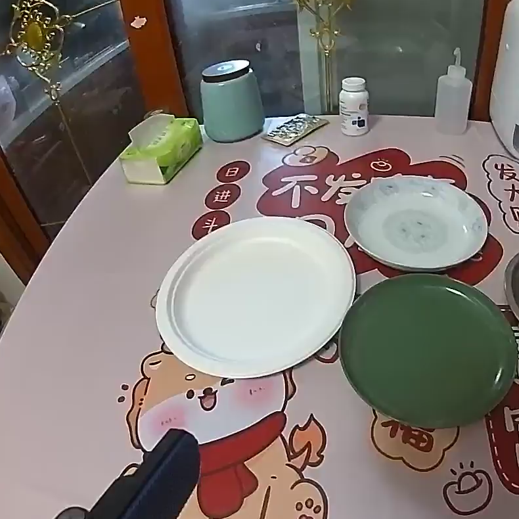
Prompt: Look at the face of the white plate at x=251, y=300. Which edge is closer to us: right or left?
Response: Right

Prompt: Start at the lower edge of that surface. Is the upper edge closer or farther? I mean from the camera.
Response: Farther

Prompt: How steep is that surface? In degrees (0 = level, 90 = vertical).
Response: 0°

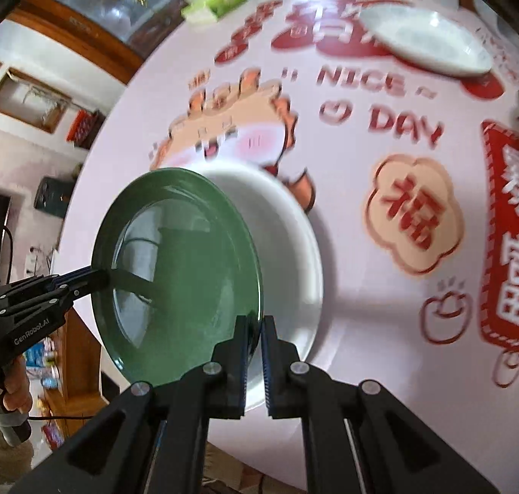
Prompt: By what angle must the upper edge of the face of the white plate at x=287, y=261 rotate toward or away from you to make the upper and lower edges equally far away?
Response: Turn it toward me by 6°

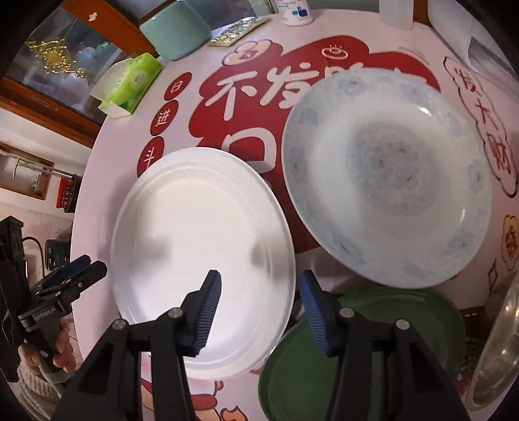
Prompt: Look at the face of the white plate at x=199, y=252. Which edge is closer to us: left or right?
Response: Right

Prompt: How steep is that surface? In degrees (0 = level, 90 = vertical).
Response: 2°

